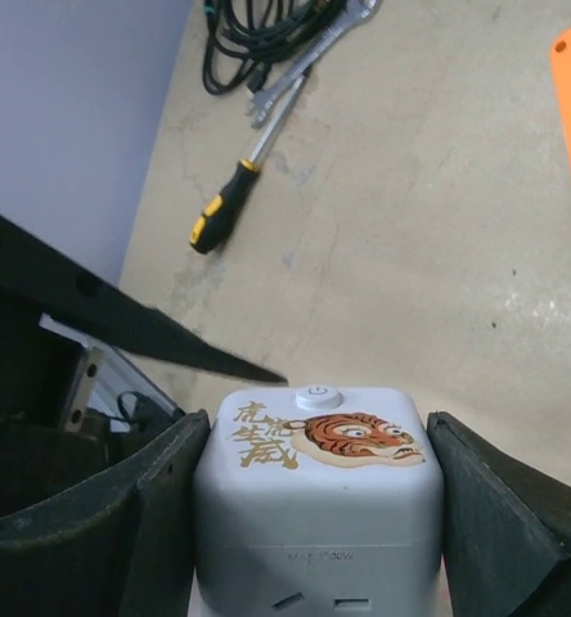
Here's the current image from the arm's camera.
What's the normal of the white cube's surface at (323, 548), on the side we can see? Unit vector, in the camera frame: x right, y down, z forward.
[-0.07, 0.19, -0.98]
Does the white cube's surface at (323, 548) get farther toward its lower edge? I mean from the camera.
yep
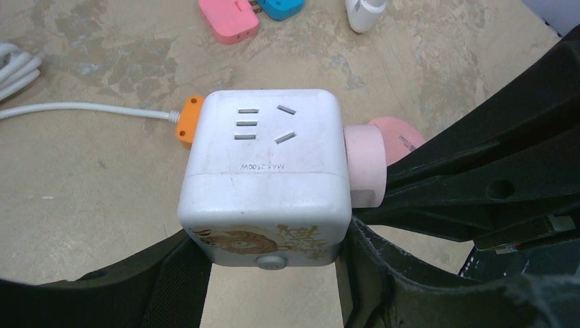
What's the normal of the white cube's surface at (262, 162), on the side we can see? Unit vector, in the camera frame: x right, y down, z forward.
[-0.01, -0.55, -0.84]
